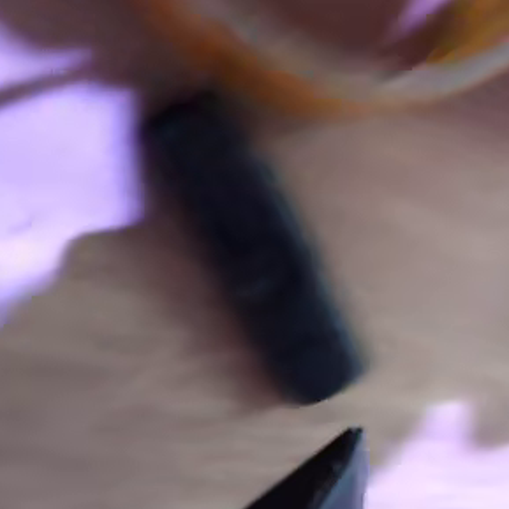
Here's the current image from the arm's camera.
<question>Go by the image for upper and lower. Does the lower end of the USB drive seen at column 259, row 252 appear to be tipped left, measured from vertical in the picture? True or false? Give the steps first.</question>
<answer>Ends: lower column 332, row 396; upper column 182, row 99
Result: False</answer>
